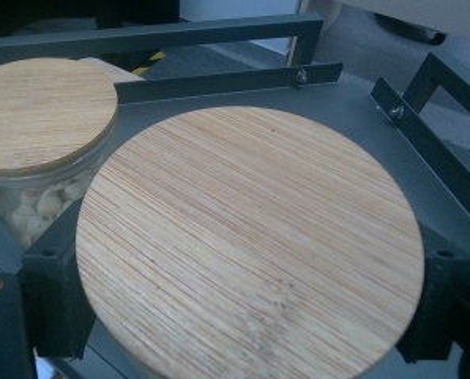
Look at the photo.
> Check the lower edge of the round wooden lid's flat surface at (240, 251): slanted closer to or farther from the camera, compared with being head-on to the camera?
closer to the camera
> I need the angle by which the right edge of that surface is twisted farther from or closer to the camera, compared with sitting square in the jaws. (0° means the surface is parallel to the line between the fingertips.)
2 degrees closer to the camera
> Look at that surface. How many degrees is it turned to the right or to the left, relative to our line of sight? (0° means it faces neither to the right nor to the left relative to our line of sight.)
5 degrees to the right
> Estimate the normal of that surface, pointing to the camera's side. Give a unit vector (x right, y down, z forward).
x=0.06, y=-0.56, z=-0.83
